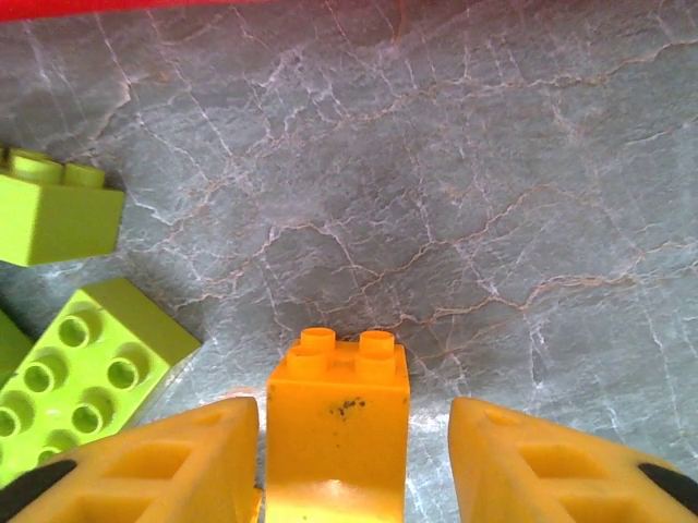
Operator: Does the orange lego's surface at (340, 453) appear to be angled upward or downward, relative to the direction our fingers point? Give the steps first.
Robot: Normal (right, down, forward): [-0.05, 0.03, -1.00]
Fingers: [0.01, -0.44, 0.90]
Result: up
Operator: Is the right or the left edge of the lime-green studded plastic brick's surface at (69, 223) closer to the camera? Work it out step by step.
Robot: Normal (right, down, forward): [0.96, 0.26, -0.05]
Result: left
